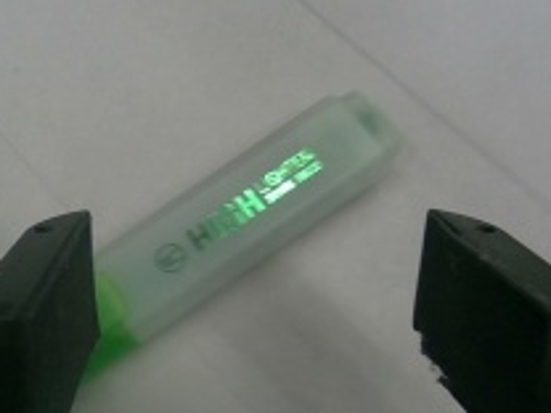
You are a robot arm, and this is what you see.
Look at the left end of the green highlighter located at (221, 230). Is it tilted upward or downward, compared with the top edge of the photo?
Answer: Downward
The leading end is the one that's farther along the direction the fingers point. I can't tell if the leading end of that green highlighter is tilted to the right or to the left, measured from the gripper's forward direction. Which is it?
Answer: To the right
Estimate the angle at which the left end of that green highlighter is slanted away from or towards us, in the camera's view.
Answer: Towards us by 17°
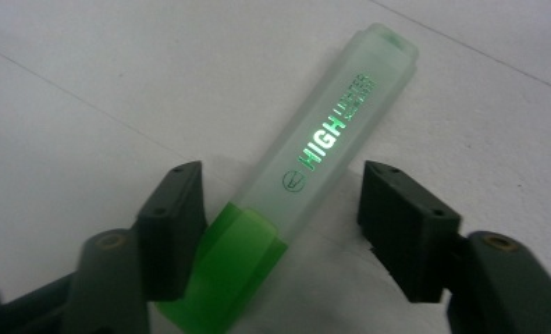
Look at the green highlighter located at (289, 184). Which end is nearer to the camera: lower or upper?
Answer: The lower end
